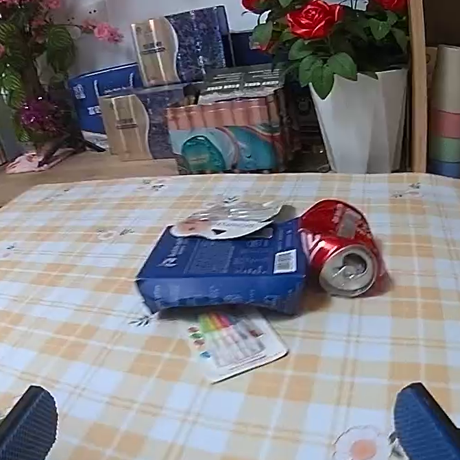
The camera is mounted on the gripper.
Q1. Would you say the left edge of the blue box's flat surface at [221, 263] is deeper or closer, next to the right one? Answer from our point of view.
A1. deeper

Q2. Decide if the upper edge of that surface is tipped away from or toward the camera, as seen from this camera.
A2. away

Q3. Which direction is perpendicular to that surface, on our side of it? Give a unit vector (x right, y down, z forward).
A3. x=-0.10, y=-0.90, z=-0.42

